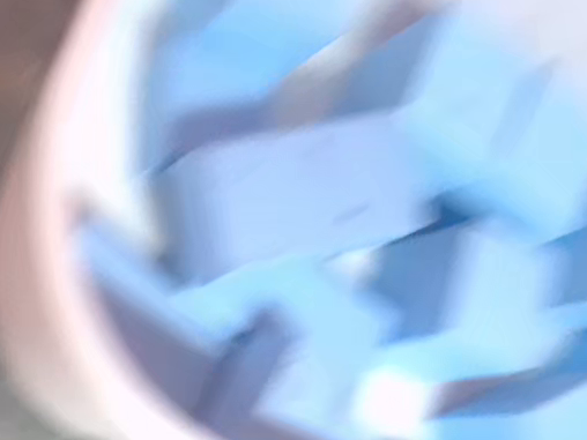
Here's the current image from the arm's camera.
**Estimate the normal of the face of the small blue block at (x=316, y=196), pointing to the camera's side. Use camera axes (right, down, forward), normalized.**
x=0.64, y=-0.24, z=-0.73

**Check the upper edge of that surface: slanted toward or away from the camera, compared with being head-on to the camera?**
away

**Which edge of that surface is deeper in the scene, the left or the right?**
right

